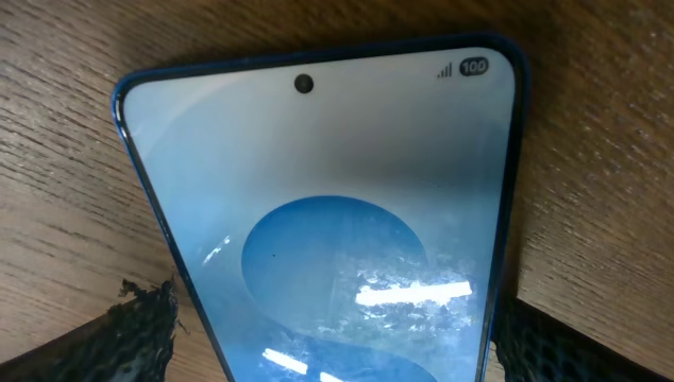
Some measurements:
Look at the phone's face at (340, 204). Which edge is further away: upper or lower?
The lower edge.

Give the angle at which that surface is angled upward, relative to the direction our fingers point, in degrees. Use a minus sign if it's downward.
-3

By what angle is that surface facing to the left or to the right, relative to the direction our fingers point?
4 degrees to the left.

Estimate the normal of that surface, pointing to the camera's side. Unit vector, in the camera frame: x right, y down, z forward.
(-0.08, 0.48, -0.87)

